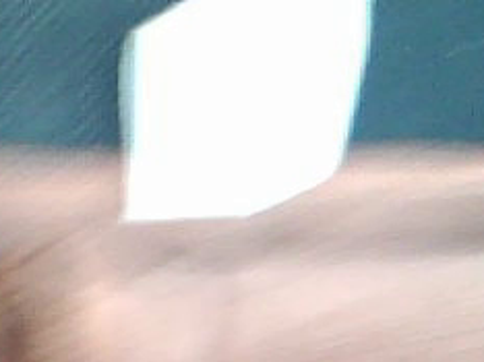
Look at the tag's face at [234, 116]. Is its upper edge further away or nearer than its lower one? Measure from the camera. Further away.
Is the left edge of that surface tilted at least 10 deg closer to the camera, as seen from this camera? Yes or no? Yes.
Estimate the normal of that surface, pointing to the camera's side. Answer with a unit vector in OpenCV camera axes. (0.52, -0.21, -0.83)
